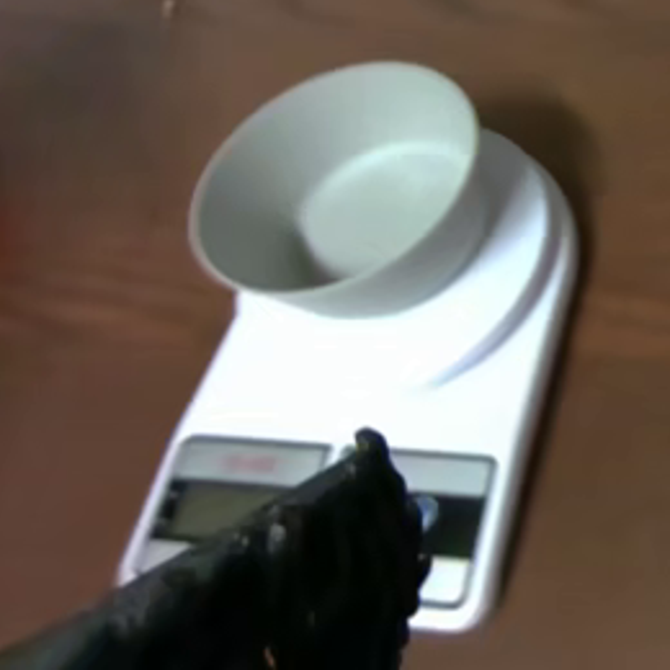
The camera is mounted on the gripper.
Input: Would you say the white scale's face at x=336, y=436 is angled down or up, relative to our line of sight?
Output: up
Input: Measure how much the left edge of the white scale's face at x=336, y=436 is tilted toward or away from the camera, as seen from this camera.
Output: away by 33 deg
